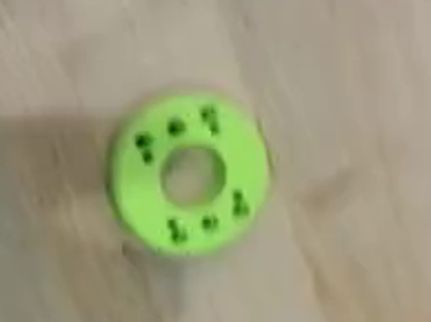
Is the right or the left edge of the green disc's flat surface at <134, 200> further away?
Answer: The right edge
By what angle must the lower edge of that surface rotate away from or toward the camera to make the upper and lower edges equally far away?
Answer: Turn it toward the camera by 4°
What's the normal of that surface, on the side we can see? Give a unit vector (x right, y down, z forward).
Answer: [0.35, 0.03, -0.94]
